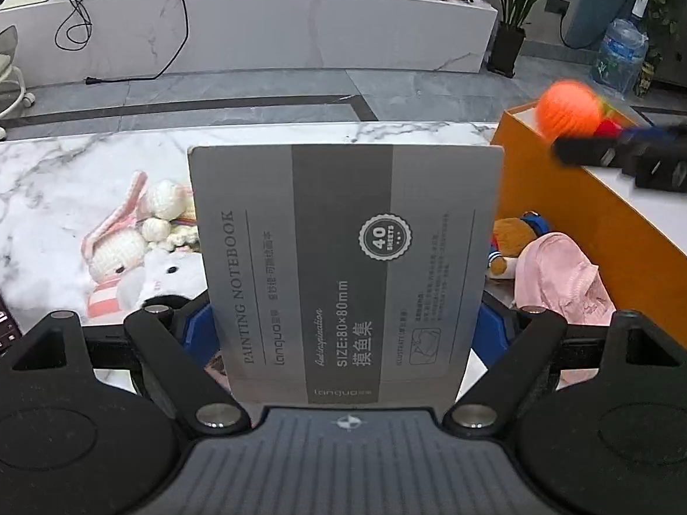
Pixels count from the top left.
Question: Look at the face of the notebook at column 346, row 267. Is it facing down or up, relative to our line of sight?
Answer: Down.

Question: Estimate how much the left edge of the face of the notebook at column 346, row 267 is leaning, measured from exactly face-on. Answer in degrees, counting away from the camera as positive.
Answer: -1

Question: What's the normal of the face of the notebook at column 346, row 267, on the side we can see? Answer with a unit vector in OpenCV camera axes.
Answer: x=0.01, y=0.44, z=-0.90

